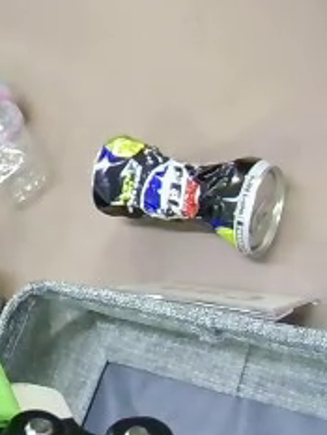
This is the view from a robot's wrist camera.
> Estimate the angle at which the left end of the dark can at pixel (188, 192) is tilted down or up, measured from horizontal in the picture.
Up by 11°
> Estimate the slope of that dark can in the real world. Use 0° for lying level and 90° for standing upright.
1°
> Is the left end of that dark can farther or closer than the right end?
Farther
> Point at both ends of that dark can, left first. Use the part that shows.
(93, 173) and (282, 211)
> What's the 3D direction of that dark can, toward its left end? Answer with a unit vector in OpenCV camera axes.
[-0.81, -0.19, 0.55]
